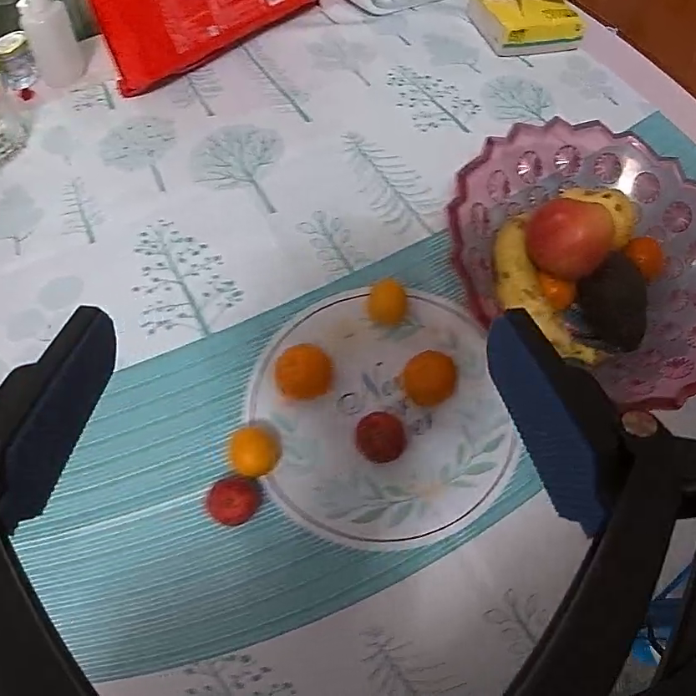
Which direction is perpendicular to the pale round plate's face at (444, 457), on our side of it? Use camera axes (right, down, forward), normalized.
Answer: x=0.04, y=-0.39, z=-0.92
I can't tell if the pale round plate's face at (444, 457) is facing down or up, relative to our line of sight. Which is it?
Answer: Up.
